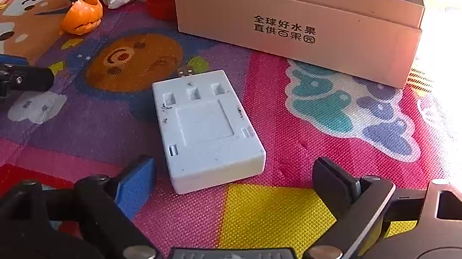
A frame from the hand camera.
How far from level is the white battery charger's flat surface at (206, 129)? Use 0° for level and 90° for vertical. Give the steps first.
Normal (right, down, forward): x=-0.03, y=-0.69, z=-0.73
Up: x=-0.02, y=-0.69, z=-0.72
Result: 1 deg.
